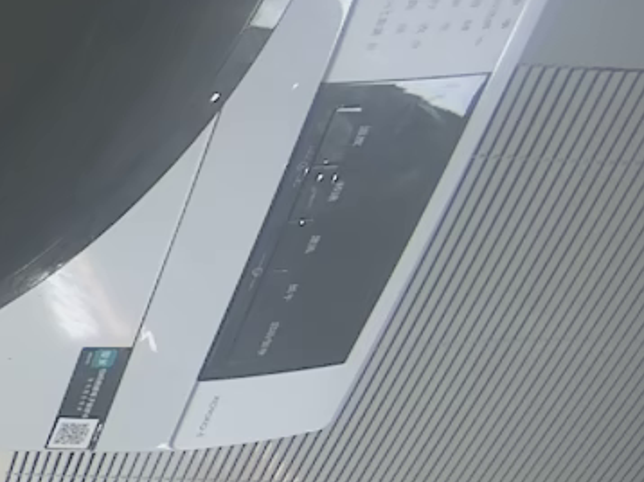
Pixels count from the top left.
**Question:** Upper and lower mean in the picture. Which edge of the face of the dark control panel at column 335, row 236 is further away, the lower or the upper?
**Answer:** lower

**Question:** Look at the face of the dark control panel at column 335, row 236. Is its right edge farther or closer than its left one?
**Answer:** farther

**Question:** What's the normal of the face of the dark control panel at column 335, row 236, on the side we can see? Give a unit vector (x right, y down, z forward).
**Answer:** x=0.57, y=0.51, z=-0.64

